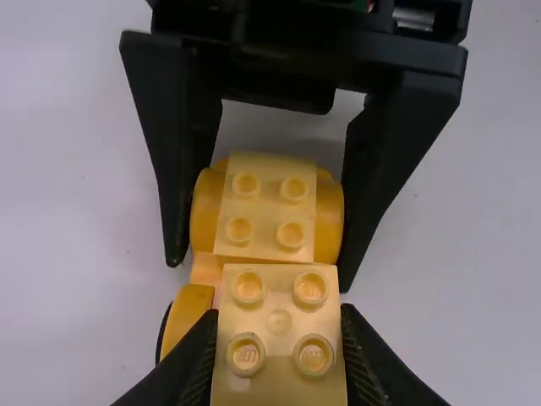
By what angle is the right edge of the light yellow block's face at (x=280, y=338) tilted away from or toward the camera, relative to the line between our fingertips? away by 1°
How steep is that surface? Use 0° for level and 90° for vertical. 4°
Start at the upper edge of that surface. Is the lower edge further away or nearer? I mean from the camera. nearer
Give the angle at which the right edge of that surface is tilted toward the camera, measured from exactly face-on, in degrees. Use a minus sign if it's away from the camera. -1
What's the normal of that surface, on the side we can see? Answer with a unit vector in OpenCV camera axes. x=0.00, y=-0.52, z=-0.85
